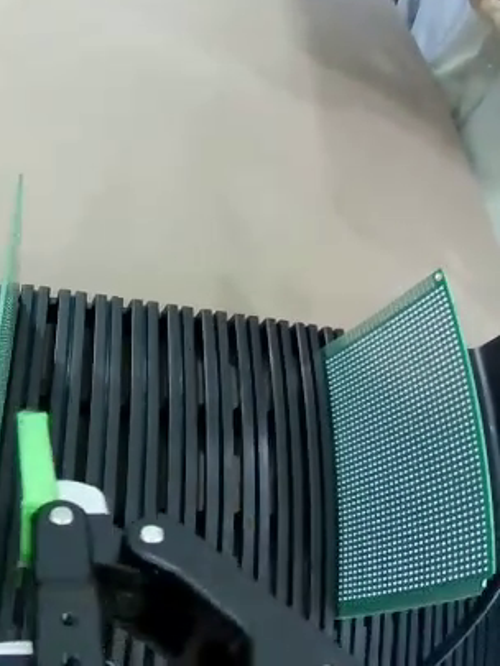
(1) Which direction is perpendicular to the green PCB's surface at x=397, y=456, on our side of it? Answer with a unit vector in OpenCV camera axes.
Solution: [-0.80, -0.25, -0.54]
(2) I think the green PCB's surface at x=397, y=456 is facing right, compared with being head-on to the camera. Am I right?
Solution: no
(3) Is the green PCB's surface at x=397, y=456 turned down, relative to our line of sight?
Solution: no
